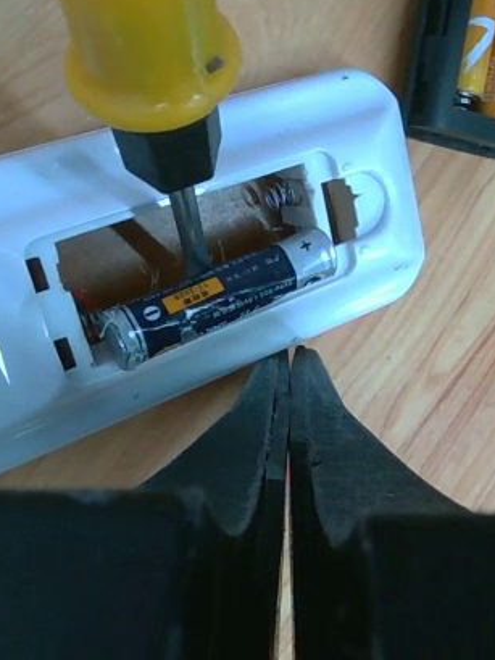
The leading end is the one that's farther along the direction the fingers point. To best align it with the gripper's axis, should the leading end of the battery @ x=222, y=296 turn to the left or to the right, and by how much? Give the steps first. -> Ends: right x=333, y=245; left x=107, y=348
Axis, left to right (right, down, forward): x=0.84, y=-0.41, z=0.37
Fingers: x=0.04, y=-0.82, z=0.57
Result: Turn it 54 degrees left
